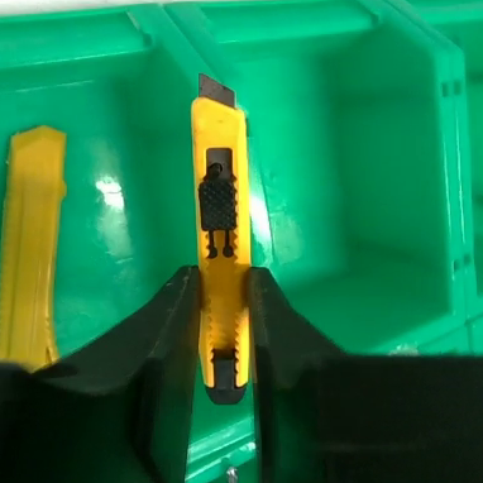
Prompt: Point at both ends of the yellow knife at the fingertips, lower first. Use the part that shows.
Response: (227, 403) and (219, 74)

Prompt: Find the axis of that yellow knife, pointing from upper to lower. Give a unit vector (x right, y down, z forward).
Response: (0.01, 0.95, 0.31)

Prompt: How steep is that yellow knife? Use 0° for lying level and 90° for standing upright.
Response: 7 deg

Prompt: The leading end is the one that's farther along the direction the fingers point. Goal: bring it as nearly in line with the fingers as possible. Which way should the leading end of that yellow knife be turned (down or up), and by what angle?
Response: turn it 55 deg down

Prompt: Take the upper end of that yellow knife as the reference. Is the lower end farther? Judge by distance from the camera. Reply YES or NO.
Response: YES

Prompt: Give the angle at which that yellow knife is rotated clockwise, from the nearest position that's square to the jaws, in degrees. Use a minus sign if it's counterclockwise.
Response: 0

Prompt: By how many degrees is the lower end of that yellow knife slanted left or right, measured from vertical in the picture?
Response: 1 deg right

